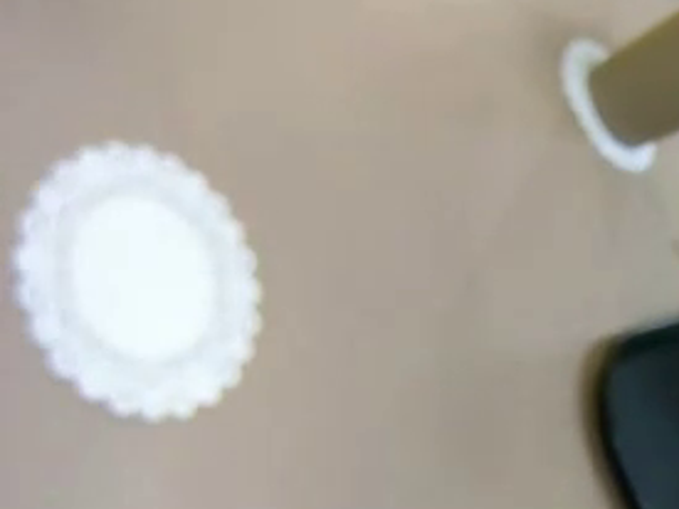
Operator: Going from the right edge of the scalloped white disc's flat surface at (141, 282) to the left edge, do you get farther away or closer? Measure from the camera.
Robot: closer
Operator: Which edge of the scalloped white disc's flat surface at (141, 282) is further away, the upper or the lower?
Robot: upper
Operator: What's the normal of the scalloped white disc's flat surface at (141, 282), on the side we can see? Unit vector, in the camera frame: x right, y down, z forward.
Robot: (0.59, -0.41, -0.70)
